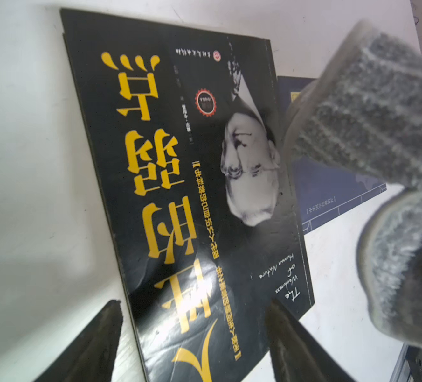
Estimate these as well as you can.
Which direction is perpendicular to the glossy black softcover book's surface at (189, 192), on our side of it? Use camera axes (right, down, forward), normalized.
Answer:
x=0.52, y=-0.01, z=-0.85
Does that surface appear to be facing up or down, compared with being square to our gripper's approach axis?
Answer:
Up.
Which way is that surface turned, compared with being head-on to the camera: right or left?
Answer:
Right.
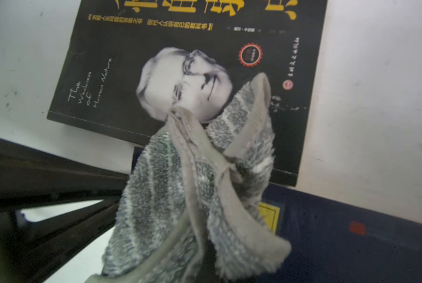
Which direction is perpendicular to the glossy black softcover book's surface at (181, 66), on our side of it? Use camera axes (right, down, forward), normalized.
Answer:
x=-0.26, y=-0.14, z=-0.96
